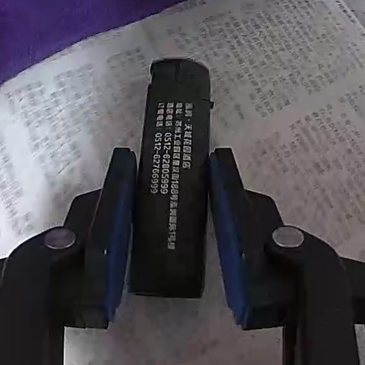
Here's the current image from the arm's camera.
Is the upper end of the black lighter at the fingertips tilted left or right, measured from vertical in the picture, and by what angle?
right by 4°

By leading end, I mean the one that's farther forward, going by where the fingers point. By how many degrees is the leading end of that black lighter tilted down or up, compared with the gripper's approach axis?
up by 45°

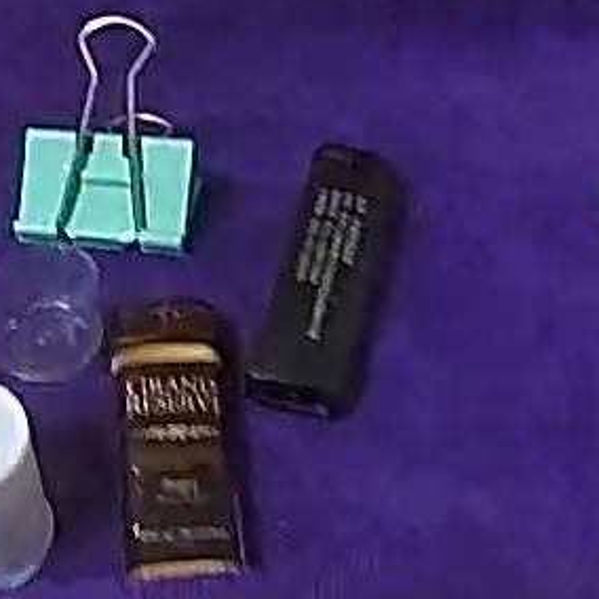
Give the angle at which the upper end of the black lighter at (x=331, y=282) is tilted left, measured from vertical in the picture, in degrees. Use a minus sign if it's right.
-14

